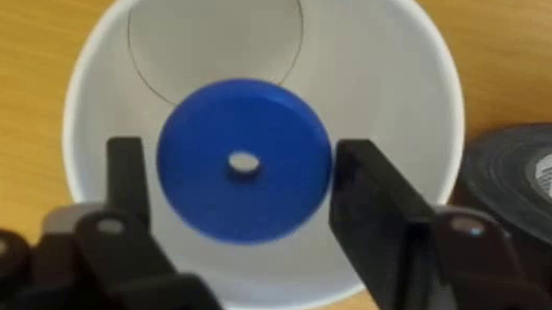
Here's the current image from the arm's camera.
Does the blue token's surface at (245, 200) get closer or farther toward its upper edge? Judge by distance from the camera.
closer
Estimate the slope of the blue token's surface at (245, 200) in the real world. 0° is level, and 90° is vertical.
11 deg
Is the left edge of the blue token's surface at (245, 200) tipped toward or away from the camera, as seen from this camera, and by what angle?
4 deg away from the camera
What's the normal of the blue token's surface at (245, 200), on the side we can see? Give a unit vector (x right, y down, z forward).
(-0.03, 0.37, -0.93)
